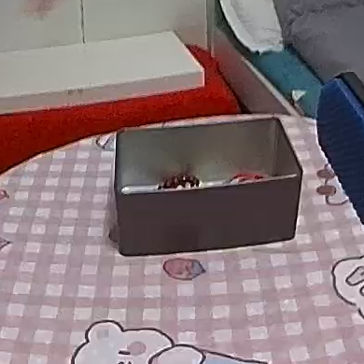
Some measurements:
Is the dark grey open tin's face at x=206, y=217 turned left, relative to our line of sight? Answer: no
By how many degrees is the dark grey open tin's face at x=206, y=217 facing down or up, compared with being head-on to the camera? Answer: 40° down
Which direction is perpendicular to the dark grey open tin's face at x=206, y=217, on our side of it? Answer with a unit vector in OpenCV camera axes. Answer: x=0.09, y=0.59, z=-0.80
